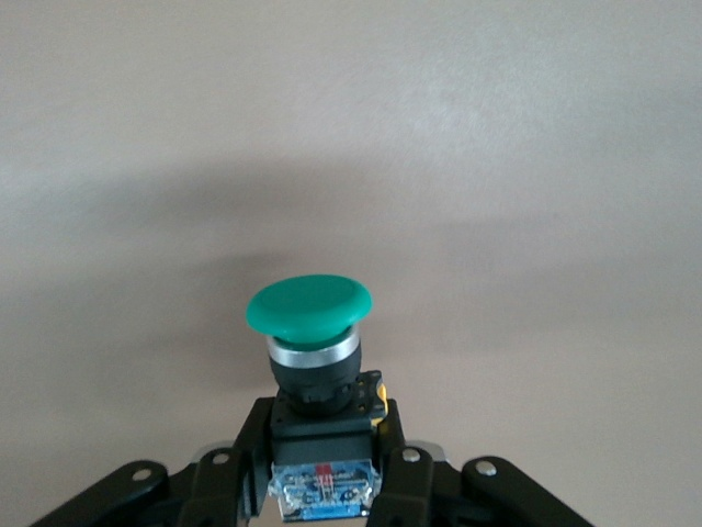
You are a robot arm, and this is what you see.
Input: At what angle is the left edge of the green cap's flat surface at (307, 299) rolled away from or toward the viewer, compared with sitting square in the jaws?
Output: away by 2 degrees
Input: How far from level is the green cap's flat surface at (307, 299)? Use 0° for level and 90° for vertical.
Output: 80 degrees
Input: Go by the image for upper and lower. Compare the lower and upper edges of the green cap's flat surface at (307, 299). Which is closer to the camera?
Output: lower
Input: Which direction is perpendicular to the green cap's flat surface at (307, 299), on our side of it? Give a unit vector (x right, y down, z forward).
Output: [-0.05, -0.91, -0.41]
